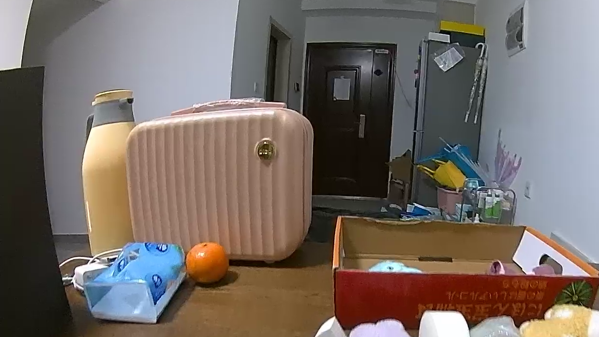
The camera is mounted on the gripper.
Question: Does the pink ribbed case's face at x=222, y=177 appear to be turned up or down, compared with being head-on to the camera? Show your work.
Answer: Normal (right, down, forward): [-0.19, 0.10, -0.98]
Result: down

